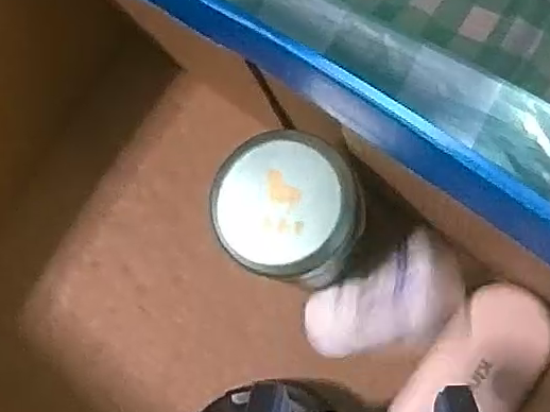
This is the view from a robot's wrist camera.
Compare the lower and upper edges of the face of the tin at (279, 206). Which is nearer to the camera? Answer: Lower.
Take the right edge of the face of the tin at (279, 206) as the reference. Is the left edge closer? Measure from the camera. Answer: No.
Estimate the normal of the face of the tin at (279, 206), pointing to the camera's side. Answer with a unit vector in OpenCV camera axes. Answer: [-0.21, -0.17, -0.96]
